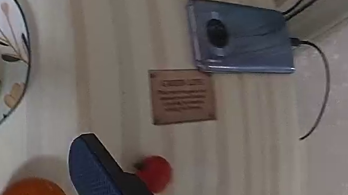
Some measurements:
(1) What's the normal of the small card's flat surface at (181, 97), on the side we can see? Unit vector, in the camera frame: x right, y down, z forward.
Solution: (0.50, -0.20, -0.84)
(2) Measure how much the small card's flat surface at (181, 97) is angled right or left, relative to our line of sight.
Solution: right by 32 deg
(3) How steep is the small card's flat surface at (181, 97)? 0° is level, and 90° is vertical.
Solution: 0 deg
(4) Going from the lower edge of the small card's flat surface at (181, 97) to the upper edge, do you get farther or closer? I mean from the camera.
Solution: farther
